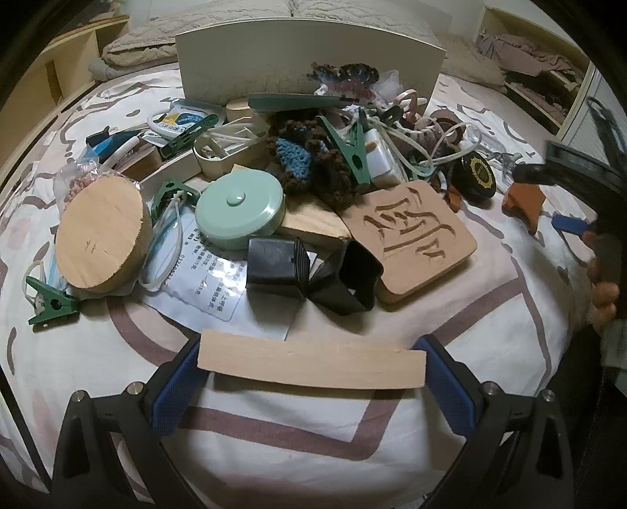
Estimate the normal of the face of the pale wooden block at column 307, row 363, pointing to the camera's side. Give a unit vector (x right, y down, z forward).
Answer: x=0.07, y=-0.38, z=-0.92
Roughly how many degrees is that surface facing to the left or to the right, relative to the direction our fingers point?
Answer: Right by 3 degrees.
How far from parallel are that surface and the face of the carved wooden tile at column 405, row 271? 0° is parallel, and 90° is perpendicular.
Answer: 9 degrees.
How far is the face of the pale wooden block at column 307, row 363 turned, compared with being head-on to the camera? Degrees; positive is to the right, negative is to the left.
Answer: 3
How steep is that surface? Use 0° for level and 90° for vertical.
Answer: 9 degrees.
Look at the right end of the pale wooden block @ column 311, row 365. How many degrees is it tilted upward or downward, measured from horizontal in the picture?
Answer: Down by 6 degrees.
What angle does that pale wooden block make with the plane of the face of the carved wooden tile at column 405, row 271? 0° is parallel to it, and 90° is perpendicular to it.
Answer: 3 degrees.
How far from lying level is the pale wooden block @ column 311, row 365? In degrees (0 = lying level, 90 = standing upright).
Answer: 0 degrees.
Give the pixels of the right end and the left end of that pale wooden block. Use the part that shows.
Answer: column 425, row 370 and column 199, row 345
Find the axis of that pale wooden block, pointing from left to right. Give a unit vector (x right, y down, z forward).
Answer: x=0.99, y=0.14, z=0.02
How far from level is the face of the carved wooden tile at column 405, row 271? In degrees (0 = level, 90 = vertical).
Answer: 3 degrees.
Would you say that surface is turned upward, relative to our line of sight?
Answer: Yes.
